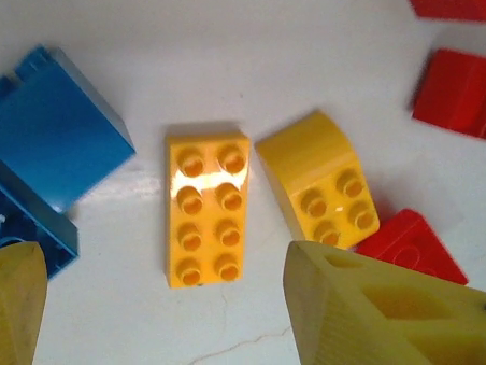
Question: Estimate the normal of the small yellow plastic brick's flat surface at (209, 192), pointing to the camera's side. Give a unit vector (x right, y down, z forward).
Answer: (0.35, 0.40, -0.85)

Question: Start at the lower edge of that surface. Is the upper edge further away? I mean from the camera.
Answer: Nope

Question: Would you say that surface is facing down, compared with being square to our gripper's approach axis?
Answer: Nope

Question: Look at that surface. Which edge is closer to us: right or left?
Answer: The left edge

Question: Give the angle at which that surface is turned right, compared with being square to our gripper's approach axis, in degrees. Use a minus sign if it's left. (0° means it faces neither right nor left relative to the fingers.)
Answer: 11

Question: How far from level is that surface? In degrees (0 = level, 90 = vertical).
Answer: 1°

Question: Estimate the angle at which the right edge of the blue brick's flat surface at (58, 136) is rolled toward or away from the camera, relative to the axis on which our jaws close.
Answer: 12° away from the camera

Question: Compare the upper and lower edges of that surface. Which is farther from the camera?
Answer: The lower edge

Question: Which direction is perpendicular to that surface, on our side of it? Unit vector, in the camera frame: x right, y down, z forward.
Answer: (0.37, 0.40, -0.84)

